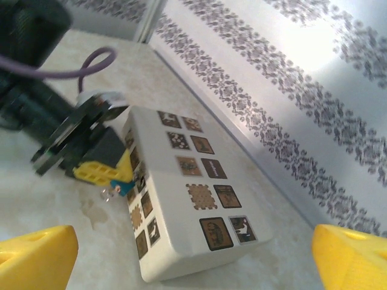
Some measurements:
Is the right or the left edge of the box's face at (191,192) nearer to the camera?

left

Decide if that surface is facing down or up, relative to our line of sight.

up

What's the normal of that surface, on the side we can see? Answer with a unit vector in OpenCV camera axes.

[0.49, -0.67, -0.56]

